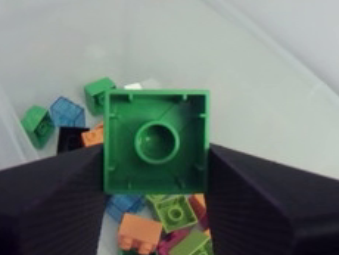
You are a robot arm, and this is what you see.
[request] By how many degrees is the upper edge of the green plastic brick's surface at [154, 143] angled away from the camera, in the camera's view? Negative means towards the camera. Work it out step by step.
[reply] Normal (right, down, forward): x=0.09, y=-0.10, z=-0.99
Result: 3
